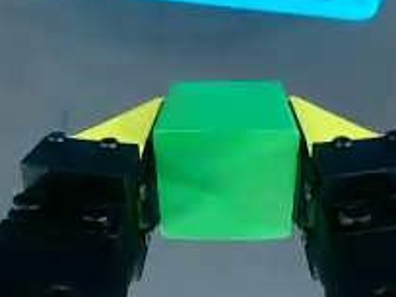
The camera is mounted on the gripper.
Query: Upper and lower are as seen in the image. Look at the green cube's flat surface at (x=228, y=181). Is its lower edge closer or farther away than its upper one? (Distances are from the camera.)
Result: farther away
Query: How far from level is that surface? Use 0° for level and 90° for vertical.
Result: 6 degrees
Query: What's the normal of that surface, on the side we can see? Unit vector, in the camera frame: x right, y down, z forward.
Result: [-0.07, 0.44, -0.90]
